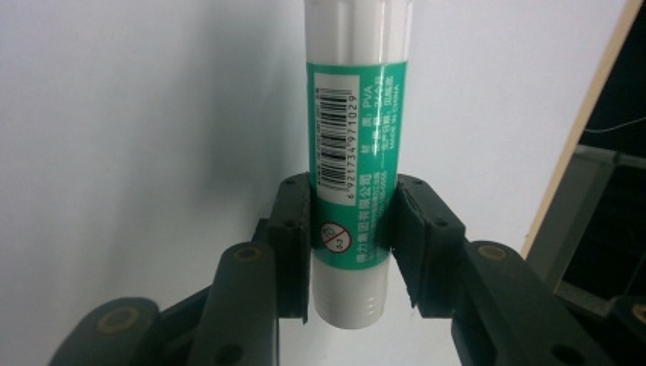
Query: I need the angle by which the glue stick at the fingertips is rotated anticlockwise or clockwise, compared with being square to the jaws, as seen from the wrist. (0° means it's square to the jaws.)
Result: 1 degree clockwise
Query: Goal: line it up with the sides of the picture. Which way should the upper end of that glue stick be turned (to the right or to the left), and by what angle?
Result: turn it 3 degrees to the left
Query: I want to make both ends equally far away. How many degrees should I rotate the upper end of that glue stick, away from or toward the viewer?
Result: turn it 21 degrees away from the viewer
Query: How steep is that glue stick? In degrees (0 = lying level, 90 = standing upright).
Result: 1 degree
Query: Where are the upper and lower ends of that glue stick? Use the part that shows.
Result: (x=359, y=0) and (x=343, y=327)
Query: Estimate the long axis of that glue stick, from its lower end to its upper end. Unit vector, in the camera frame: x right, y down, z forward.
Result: [0.02, -0.94, -0.33]
